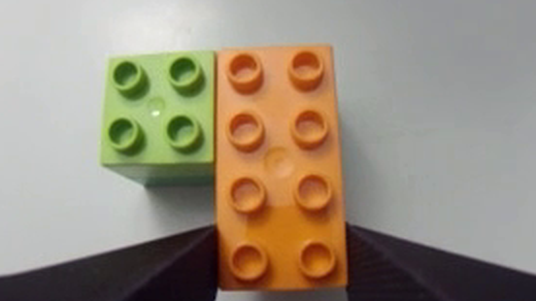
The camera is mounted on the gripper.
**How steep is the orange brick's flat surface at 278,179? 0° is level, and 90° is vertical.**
5 degrees

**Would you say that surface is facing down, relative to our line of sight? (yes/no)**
No

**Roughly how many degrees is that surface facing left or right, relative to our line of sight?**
2 degrees left

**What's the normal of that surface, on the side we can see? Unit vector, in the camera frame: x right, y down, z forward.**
[-0.06, -0.21, -0.98]

